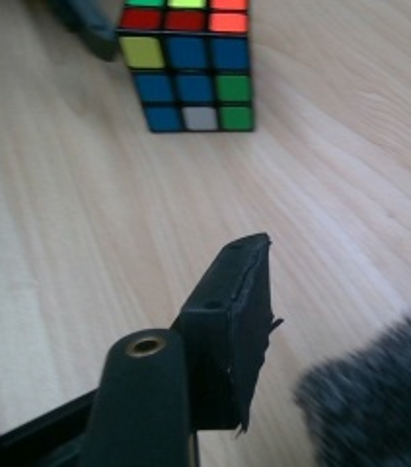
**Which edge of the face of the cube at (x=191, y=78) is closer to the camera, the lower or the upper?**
Upper

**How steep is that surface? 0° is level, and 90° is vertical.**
87°

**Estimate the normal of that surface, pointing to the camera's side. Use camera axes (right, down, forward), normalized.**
[-0.03, 0.80, -0.60]

